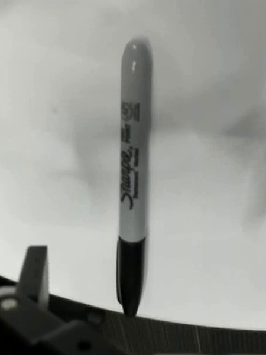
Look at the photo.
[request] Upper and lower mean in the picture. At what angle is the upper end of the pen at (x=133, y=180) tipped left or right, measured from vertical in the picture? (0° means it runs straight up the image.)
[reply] Right by 2 degrees.
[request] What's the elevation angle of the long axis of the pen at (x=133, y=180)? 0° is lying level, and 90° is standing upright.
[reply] 1 degree.
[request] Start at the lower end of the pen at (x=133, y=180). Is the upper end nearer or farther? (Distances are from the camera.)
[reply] Nearer.
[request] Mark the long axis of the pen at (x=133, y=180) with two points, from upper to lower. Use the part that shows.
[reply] (x=137, y=38) and (x=129, y=316)
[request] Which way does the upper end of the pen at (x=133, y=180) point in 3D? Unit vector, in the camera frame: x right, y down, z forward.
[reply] (0.02, -0.90, -0.43)
